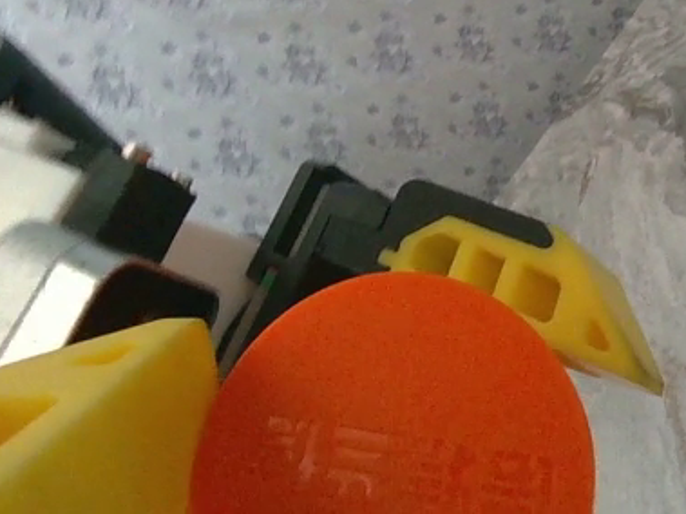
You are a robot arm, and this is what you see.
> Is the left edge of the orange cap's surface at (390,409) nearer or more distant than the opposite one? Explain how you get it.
Normal (right, down, forward): x=-0.20, y=-0.14, z=-0.97
Result: More distant.
